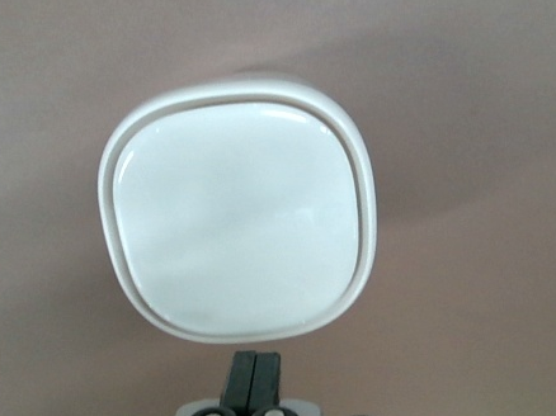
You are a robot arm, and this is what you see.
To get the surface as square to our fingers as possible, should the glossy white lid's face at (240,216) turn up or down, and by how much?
Turn it up by 17 deg
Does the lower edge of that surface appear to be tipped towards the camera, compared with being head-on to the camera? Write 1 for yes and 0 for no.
0
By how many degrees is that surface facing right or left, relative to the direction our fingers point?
Right by 4 deg
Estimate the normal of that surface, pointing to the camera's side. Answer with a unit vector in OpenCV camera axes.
[0.04, 0.42, -0.90]
